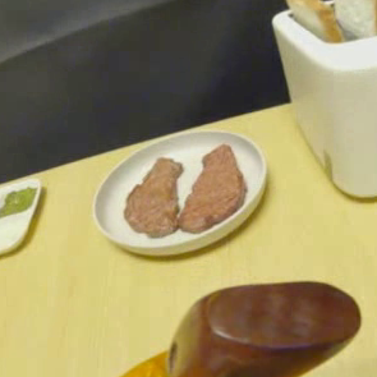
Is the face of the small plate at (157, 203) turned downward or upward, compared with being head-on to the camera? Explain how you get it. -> Normal (right, down, forward): (-0.33, -0.72, -0.61)
Result: upward
